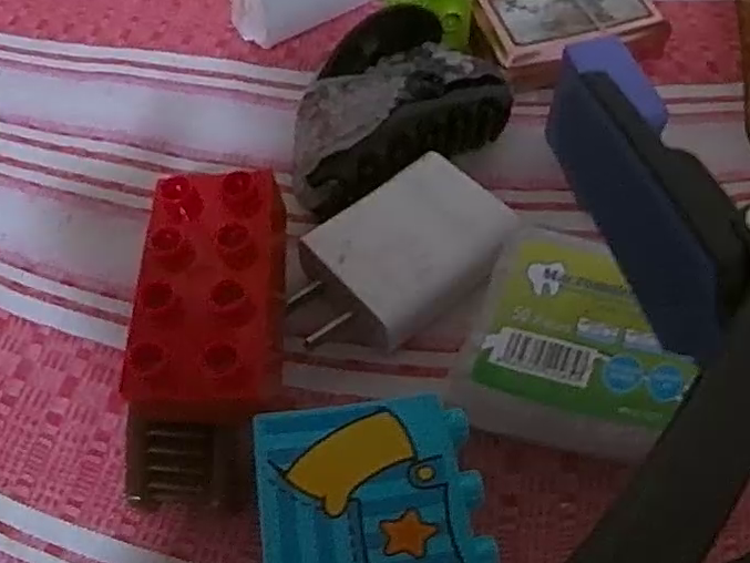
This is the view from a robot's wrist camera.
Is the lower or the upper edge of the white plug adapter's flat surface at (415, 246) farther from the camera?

The upper edge.

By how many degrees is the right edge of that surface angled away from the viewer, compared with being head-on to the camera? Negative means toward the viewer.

5

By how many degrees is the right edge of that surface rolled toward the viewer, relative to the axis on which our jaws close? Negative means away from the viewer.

5

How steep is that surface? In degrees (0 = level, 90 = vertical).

2°.

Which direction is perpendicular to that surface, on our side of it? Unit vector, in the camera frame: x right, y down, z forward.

(0.04, -0.46, -0.89)

